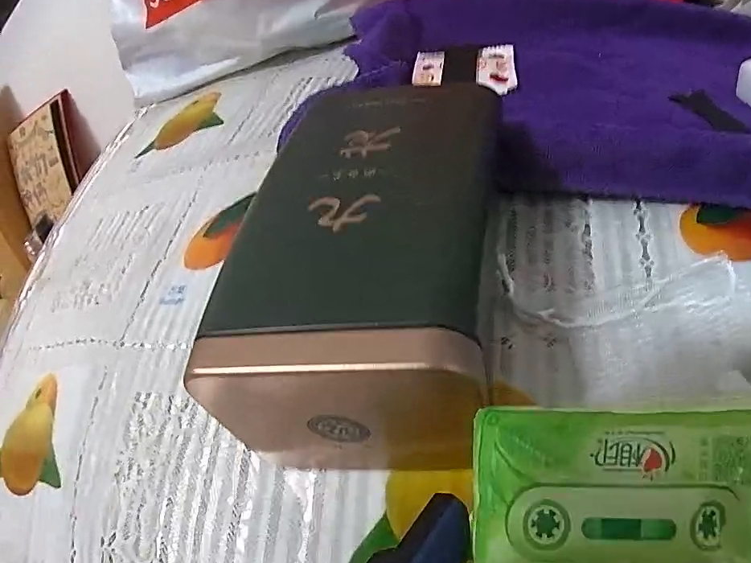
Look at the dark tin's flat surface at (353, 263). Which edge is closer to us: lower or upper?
The lower edge

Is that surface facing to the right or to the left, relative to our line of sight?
To the left

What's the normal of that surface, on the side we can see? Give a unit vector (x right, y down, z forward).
x=-0.24, y=-0.63, z=-0.74

